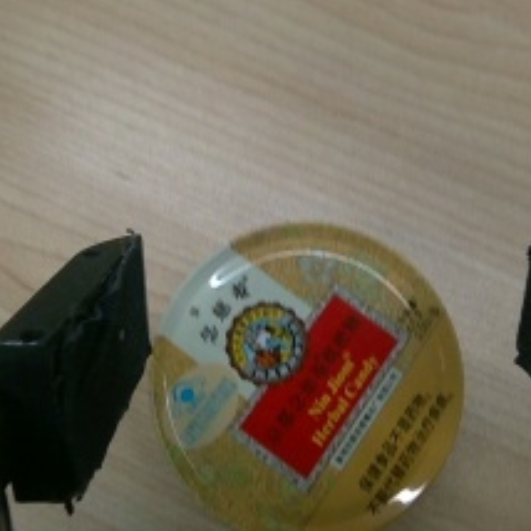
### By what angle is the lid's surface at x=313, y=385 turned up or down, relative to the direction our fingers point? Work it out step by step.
Normal (right, down, forward): x=0.04, y=-0.16, z=-0.99
Fingers: x=0.03, y=-0.36, z=0.93
Result: up by 30°

